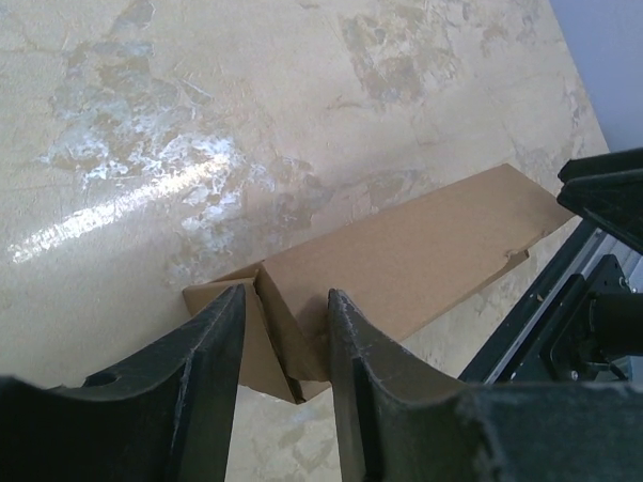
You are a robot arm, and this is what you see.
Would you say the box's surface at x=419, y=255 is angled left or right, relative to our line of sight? Right
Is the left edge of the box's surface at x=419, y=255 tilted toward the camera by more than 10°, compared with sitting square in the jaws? Yes
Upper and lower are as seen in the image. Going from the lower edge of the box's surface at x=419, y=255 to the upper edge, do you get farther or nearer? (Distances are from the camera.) Farther
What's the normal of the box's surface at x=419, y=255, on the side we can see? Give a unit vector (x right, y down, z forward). [0.37, -0.49, -0.79]
